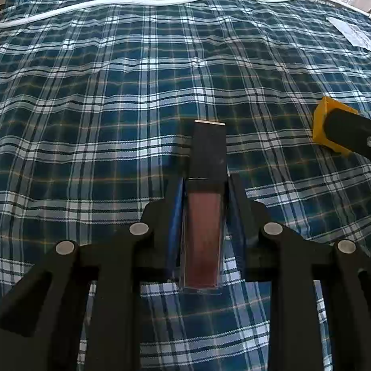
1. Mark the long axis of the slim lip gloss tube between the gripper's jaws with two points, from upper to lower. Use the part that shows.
(210, 121) and (199, 289)
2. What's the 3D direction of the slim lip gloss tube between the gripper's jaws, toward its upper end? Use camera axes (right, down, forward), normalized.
(0.10, -0.92, 0.37)
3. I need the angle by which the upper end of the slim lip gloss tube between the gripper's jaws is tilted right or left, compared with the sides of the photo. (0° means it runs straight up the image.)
right by 4°
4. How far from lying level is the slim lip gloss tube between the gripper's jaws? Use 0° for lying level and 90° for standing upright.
2°
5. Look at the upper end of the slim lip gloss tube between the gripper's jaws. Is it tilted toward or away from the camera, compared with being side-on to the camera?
away
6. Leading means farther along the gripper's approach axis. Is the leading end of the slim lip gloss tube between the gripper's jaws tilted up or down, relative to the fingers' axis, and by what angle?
up by 37°
